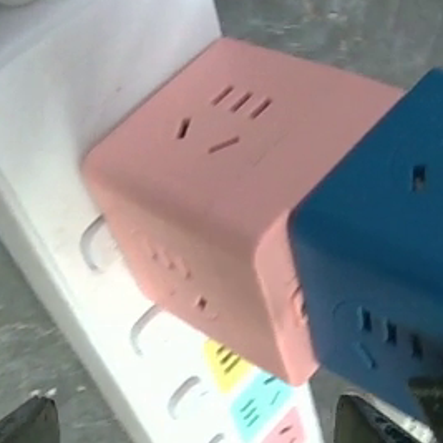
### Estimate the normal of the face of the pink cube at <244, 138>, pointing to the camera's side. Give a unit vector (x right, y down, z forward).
x=-0.30, y=-0.65, z=-0.70

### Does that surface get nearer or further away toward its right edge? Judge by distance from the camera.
nearer

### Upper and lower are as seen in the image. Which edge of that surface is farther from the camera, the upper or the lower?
the upper edge

